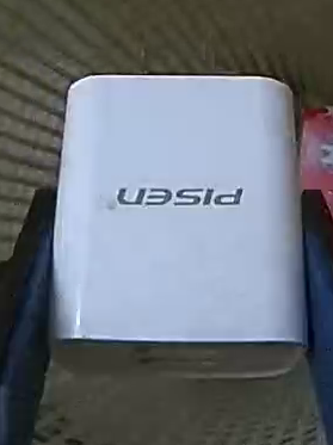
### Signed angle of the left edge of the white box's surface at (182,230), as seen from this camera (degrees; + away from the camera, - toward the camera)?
2

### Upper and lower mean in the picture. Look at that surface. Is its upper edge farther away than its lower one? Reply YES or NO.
YES

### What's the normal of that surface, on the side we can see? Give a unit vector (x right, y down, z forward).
(-0.05, -0.38, -0.92)

